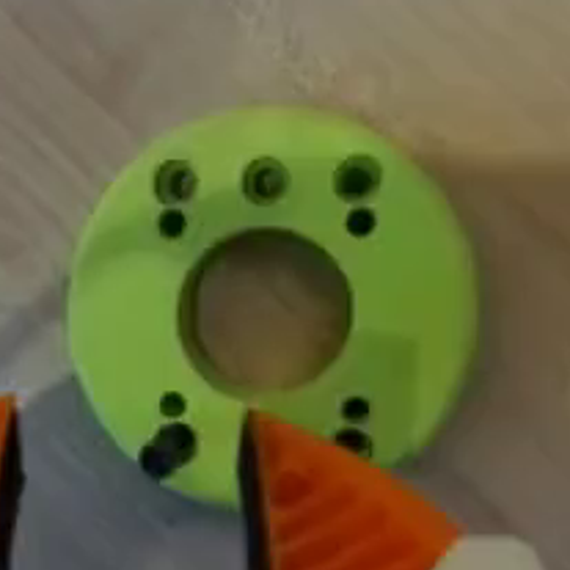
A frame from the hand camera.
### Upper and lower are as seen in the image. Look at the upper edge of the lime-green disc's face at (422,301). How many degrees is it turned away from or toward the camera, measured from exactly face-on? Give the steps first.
Normal (right, down, forward): x=-0.03, y=0.03, z=-1.00
Result: 3° toward the camera.

